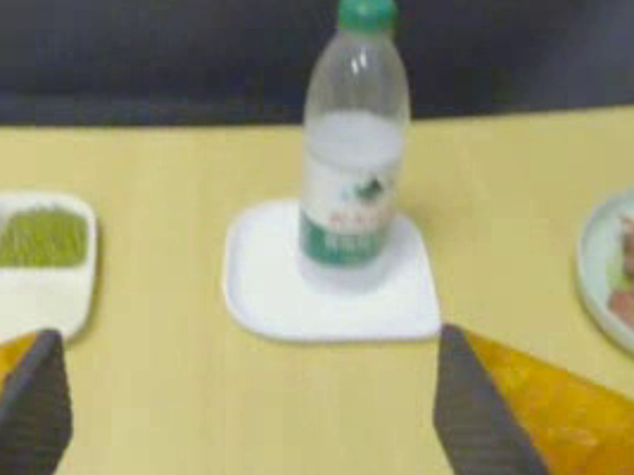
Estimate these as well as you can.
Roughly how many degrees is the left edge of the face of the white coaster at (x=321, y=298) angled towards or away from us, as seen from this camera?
towards us by 3 degrees

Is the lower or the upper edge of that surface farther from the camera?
the upper edge

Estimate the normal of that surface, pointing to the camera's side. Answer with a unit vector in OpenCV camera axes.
(0.04, -0.67, -0.74)

